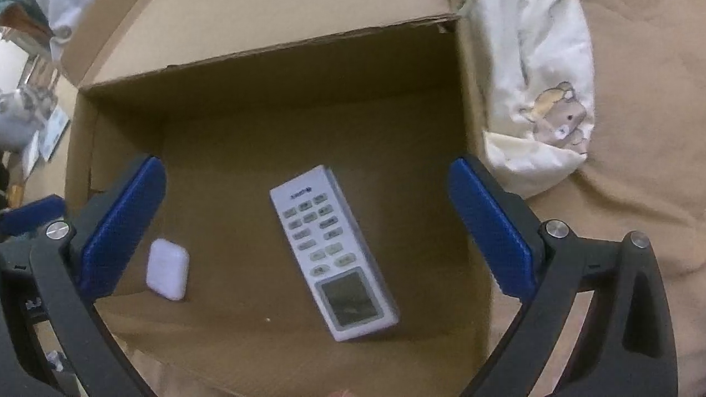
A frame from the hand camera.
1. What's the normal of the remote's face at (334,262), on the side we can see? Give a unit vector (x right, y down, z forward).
(-0.27, 0.02, -0.96)
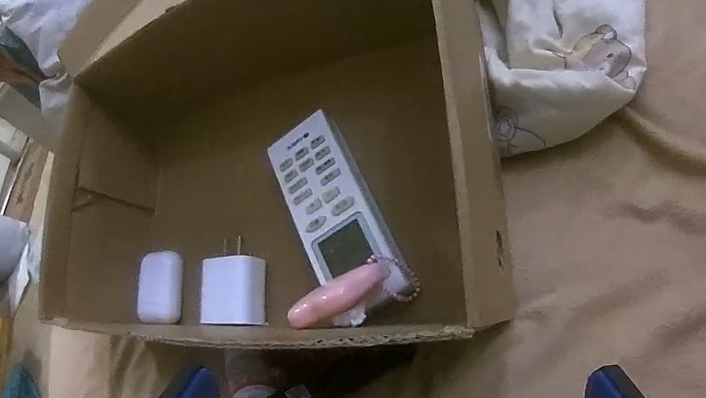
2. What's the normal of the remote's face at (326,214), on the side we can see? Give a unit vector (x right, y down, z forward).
(-0.43, -0.25, -0.87)
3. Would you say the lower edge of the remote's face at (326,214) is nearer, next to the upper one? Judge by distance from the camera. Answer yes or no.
Yes.
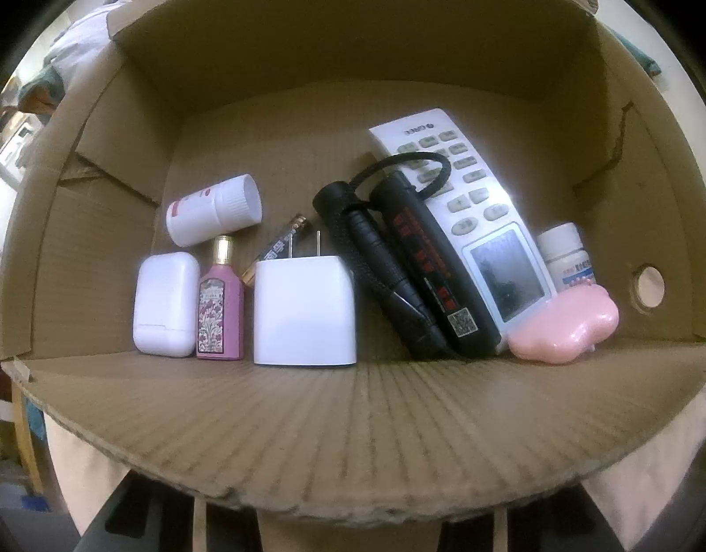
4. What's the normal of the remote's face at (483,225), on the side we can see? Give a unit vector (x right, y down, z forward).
(-0.04, -0.20, -0.98)
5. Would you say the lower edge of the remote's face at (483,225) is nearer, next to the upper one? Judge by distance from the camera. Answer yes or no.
Yes.
